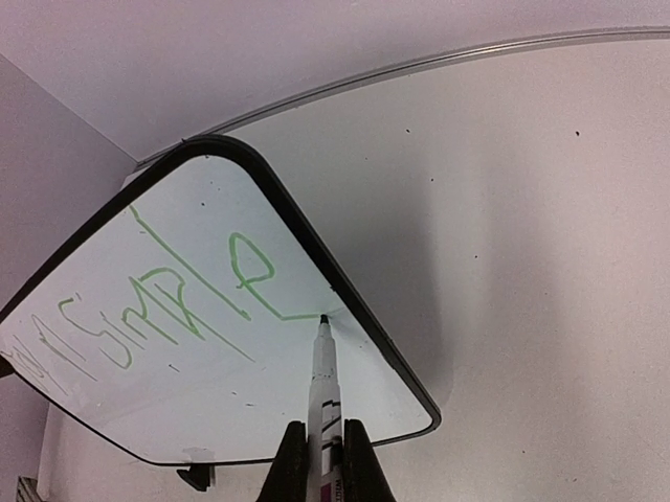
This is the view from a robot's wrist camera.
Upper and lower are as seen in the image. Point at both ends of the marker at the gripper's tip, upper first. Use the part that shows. (324,315) and (325,501)
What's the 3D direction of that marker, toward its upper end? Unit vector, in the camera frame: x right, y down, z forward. x=-0.03, y=-0.38, z=0.92
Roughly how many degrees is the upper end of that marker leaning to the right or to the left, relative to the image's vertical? 0°.
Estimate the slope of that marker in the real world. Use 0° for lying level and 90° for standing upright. 32°.
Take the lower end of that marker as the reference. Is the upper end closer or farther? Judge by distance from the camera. Farther.
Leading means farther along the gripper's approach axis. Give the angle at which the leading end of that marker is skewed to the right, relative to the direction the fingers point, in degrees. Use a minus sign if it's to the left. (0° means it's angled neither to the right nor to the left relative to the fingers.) 0
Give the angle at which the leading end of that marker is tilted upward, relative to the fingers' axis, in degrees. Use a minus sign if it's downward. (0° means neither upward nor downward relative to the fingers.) -4
